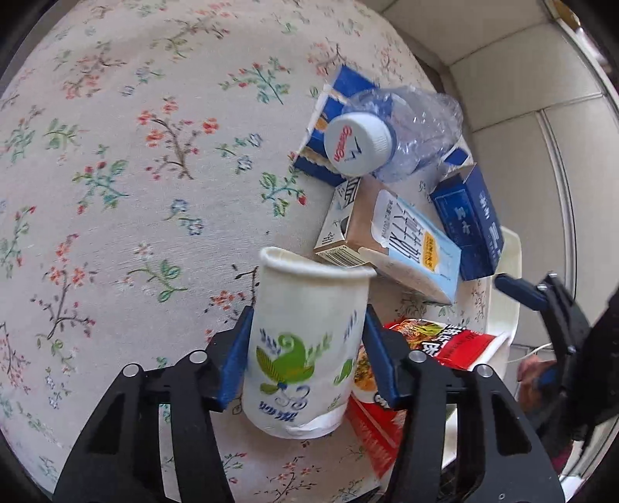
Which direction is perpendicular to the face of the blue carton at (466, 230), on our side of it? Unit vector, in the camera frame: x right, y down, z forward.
(-0.64, 0.56, -0.53)
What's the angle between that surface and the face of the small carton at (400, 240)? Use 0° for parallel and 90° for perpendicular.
87°.
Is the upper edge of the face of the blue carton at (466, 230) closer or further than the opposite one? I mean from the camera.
Closer.
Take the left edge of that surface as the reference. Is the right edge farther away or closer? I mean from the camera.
Closer.
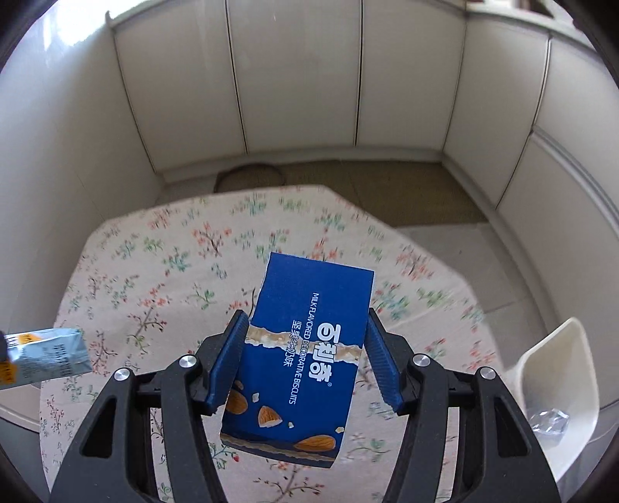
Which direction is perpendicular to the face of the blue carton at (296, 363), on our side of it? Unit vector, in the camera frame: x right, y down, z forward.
(0.03, -0.54, -0.84)
